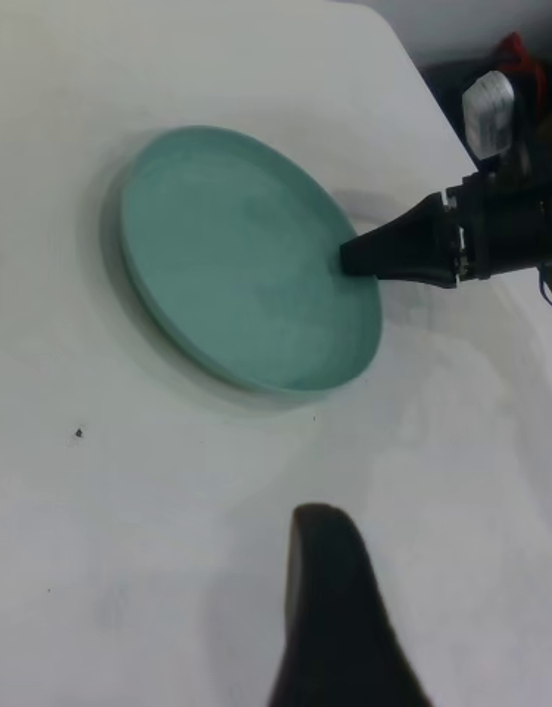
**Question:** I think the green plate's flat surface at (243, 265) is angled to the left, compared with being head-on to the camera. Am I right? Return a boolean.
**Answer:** False

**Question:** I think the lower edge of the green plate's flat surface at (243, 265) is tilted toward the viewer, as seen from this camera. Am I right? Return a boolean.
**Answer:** True

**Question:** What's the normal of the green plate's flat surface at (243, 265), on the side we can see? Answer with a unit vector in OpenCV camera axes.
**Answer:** [0.58, -0.44, -0.68]

